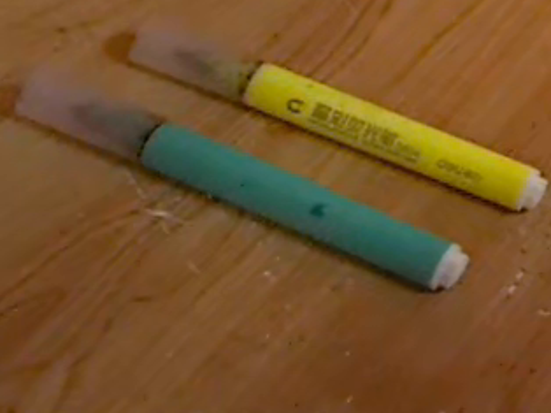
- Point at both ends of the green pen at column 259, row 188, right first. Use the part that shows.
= column 461, row 273 and column 19, row 87
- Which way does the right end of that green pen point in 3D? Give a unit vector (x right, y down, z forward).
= (0.83, 0.45, -0.33)
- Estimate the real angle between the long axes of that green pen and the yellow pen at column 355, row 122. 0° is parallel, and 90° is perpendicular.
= 3°.
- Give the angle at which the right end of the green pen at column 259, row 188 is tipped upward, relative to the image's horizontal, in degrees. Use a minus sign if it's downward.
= -23
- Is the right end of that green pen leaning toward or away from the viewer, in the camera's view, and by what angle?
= Toward the viewer by 20°.
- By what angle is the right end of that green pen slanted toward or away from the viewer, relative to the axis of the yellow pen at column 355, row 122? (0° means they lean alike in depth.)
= Toward the viewer by 1°.
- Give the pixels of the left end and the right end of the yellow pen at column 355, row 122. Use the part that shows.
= column 134, row 36 and column 543, row 194
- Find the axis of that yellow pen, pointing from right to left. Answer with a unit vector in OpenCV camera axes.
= (-0.86, -0.41, 0.31)
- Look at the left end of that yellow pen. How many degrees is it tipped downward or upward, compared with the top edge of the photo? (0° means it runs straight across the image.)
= Upward by 21°.
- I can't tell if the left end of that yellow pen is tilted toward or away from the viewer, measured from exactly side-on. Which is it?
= Away from the viewer.
